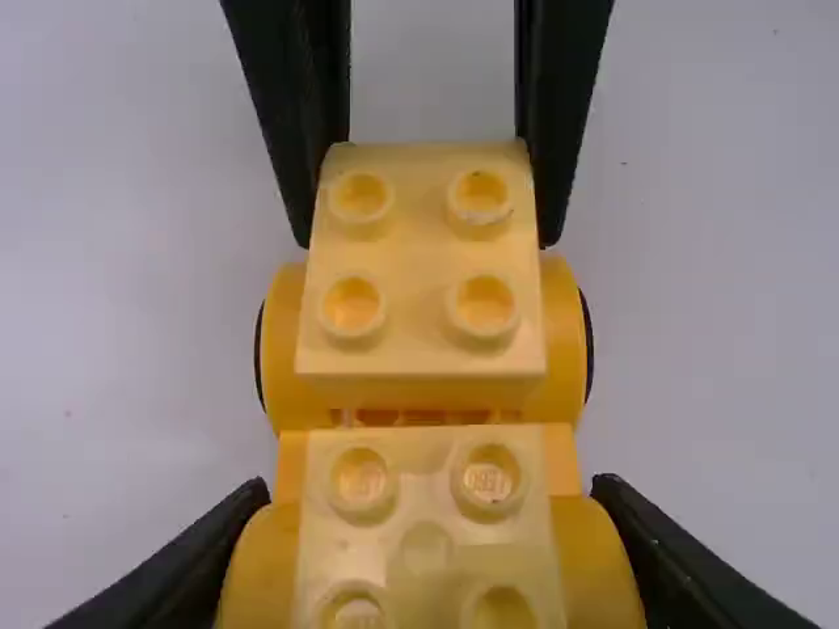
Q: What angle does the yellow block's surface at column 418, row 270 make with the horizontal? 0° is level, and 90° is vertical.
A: 9°
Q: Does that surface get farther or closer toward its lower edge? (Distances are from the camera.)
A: Closer
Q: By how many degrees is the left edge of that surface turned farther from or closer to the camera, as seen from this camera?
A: 4° farther
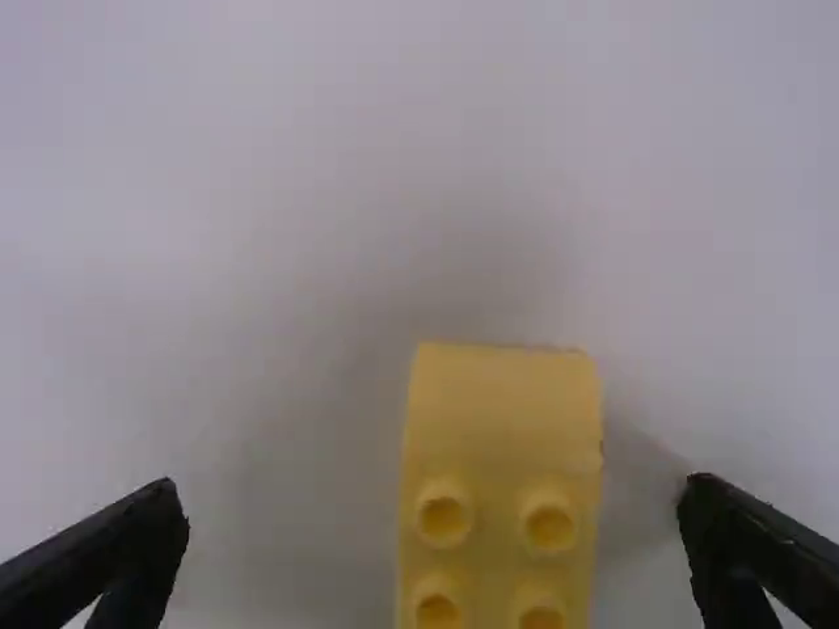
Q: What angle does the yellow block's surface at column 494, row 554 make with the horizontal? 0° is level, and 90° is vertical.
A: 3°
